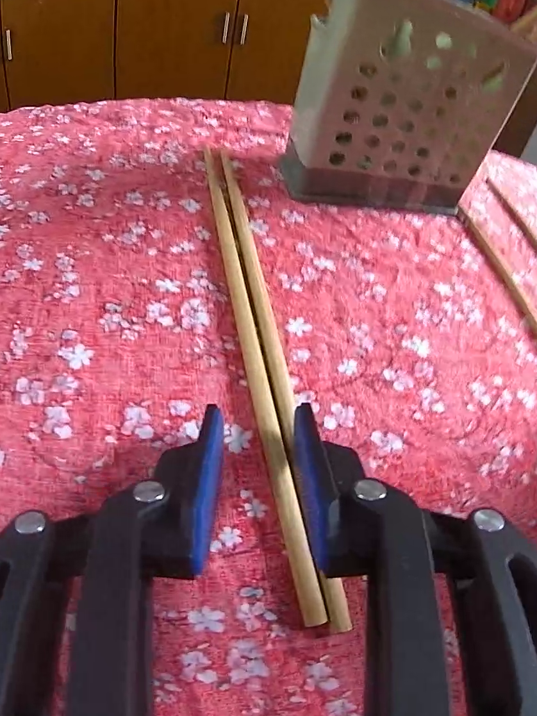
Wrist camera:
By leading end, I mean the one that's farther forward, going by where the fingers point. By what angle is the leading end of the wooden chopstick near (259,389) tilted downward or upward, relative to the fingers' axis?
Upward by 39°

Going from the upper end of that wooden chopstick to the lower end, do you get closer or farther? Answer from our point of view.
Closer

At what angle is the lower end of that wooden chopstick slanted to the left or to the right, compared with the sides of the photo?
To the right by 13°

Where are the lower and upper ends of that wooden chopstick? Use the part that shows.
(315,626) and (207,148)

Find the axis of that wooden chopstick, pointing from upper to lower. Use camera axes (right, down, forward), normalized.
(0.21, 0.85, -0.49)

